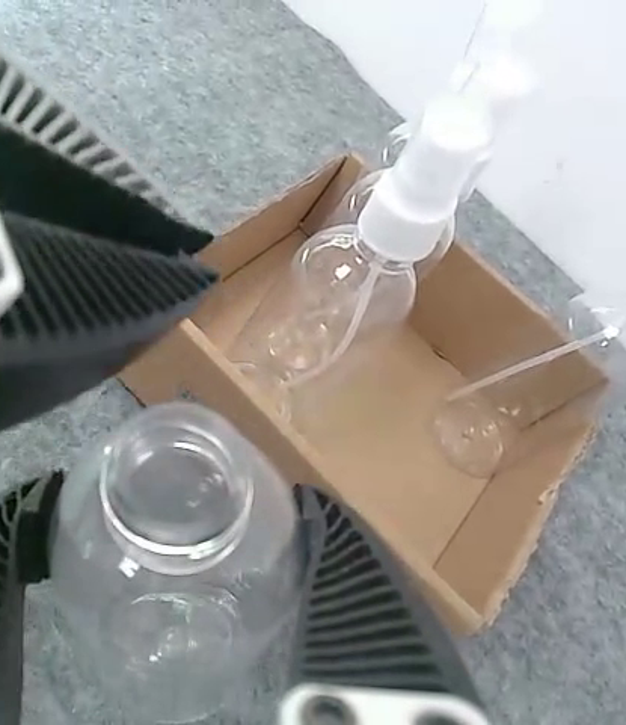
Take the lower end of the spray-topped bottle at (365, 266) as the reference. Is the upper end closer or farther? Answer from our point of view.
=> closer
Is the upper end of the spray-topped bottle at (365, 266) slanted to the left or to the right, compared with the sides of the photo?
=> to the right
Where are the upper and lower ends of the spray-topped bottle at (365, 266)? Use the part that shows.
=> (481, 109) and (266, 402)
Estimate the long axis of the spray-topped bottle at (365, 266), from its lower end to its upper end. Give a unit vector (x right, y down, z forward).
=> x=0.37, y=-0.49, z=-0.79
